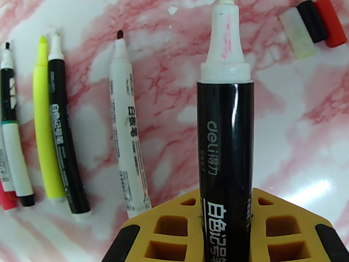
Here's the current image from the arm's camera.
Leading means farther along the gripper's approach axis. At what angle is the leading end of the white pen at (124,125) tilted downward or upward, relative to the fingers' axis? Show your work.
Ends: upper (120,30); lower (140,217)
Axis, lower to upper (right, down, forward): [-0.13, -0.99, 0.04]
Fingers: [0.13, -0.64, 0.76]
Result: Upward by 49 degrees
